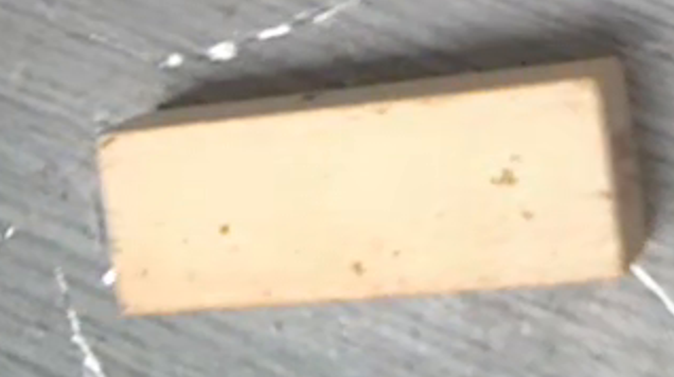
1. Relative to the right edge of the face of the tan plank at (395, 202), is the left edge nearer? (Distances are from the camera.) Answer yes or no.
no
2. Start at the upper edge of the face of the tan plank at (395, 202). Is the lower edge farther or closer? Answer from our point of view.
farther
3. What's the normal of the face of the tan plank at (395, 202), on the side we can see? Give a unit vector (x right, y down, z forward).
x=-0.44, y=0.26, z=-0.86
